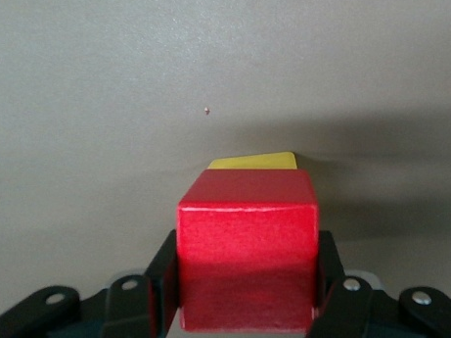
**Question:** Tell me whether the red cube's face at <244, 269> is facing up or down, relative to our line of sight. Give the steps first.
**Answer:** Normal (right, down, forward): (-0.11, 0.25, -0.96)
Result: Down

